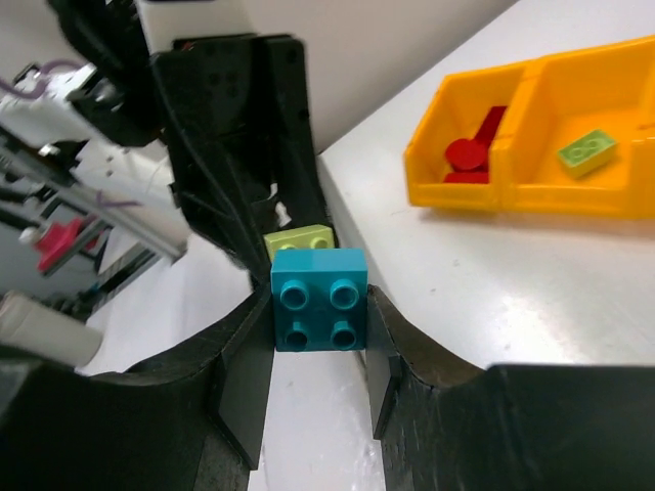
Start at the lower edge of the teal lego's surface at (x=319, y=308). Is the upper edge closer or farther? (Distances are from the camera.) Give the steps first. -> Normal (right, down, forward): x=0.00, y=0.33, z=-0.95
Result: closer
